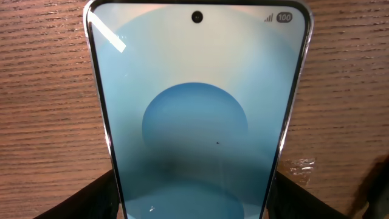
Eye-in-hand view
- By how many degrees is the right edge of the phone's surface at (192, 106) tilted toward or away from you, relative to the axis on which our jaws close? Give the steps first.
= Normal (right, down, forward): [-0.02, 0.40, -0.92]
Line between the fingertips: [1.00, 0.01, 0.00]
Result: toward by 1°
